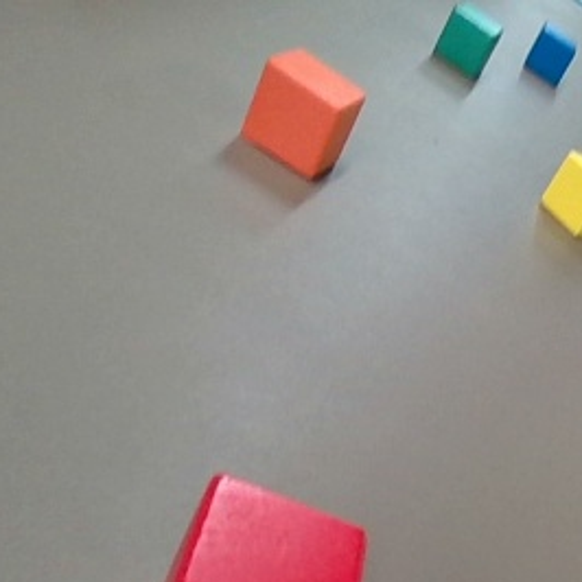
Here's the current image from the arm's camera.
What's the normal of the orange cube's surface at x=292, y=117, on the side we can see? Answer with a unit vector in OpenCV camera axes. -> [-0.38, 0.36, -0.85]
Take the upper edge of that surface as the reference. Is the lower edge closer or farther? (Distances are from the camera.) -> farther
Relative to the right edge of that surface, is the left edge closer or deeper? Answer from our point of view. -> deeper
